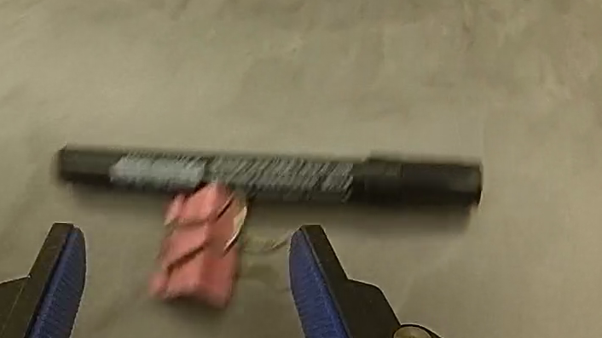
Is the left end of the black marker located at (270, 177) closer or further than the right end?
Further
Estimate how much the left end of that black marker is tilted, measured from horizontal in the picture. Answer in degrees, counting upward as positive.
3
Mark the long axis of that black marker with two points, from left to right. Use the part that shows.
(56, 162) and (482, 184)
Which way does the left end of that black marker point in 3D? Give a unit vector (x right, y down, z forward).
[-0.99, -0.05, 0.14]
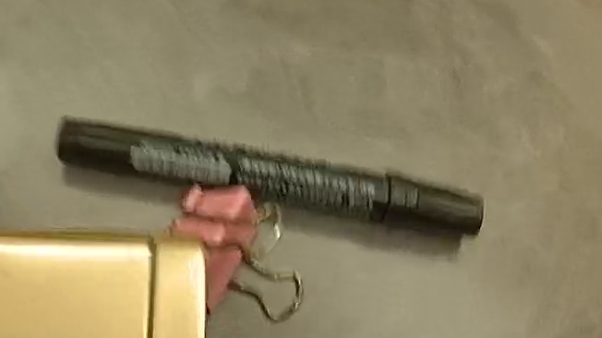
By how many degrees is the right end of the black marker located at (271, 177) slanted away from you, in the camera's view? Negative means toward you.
6
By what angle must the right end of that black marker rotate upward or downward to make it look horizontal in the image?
Turn it 11 degrees upward
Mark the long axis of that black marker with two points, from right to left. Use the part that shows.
(482, 221) and (57, 139)
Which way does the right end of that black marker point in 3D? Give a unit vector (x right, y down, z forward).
[0.97, 0.18, 0.13]
